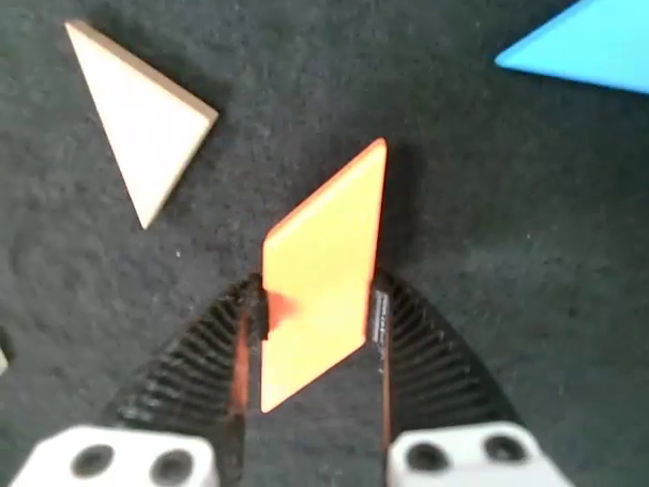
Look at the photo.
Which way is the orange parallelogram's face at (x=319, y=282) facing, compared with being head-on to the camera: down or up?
Down.
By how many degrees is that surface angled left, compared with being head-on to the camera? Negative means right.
5
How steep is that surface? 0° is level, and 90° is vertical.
2 degrees.
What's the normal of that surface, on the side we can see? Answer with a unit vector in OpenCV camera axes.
(-0.07, 0.51, -0.86)
